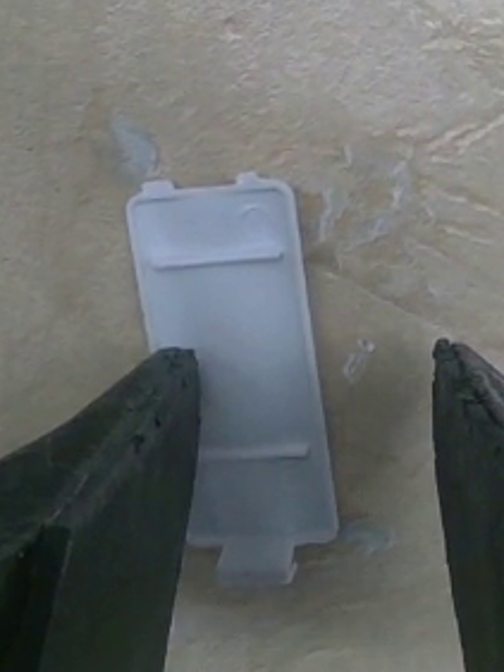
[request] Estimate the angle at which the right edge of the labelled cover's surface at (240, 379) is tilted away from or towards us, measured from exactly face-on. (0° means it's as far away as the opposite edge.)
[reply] Away by 1°
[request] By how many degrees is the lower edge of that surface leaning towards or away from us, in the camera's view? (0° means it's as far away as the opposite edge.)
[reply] Away by 22°
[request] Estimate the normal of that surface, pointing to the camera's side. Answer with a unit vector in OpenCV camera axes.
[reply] x=0.03, y=0.34, z=-0.94
